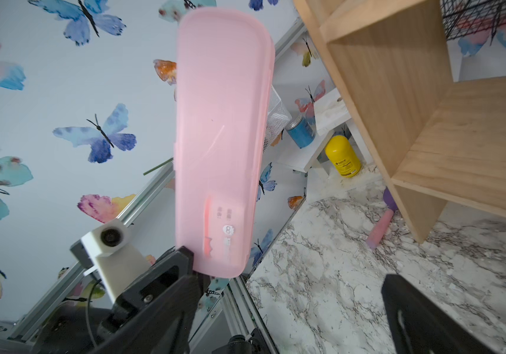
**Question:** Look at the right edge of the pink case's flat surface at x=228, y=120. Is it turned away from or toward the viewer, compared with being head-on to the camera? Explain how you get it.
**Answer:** Normal (right, down, forward): x=-0.23, y=0.29, z=-0.93
Result: toward

